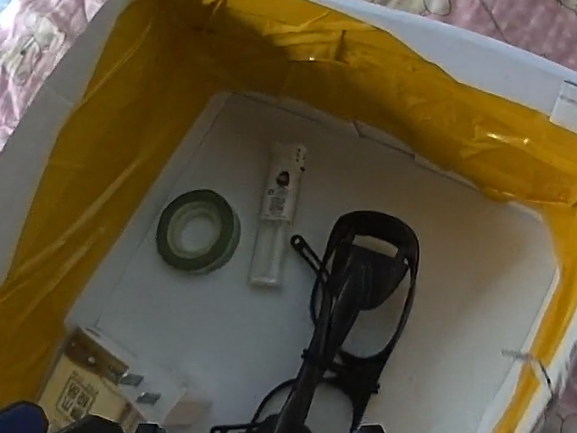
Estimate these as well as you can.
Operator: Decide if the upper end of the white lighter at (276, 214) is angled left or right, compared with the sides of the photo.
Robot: Right
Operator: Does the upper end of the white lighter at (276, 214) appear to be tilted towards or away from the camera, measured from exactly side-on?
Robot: Away from the camera
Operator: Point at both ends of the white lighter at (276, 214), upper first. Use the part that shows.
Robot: (291, 141) and (261, 288)
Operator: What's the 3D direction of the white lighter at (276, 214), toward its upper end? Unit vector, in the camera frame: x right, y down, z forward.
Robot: [0.19, -0.95, 0.24]
